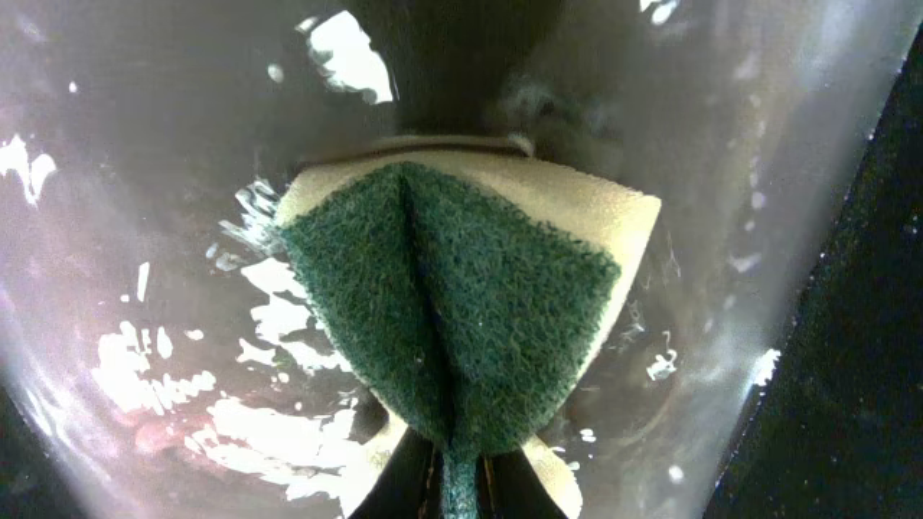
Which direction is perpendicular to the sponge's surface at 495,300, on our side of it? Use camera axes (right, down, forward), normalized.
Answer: (-0.40, 0.23, -0.89)
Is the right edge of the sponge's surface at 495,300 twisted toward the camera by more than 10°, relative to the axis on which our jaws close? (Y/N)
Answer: Y
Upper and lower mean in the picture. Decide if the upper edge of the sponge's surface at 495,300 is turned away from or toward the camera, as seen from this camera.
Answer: Toward
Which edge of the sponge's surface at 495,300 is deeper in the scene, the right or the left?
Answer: Left
